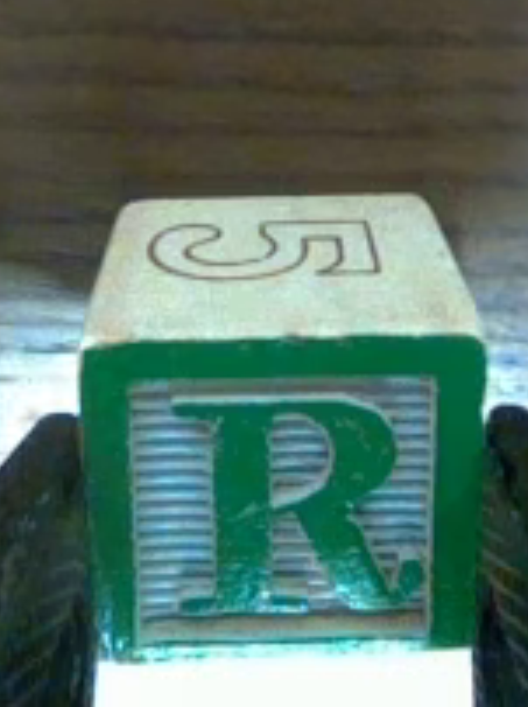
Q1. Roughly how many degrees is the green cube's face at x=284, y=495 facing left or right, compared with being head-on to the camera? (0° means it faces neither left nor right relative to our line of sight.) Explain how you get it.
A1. Normal (right, down, forward): [0.01, 0.33, -0.94]
Result: Right by 2°.

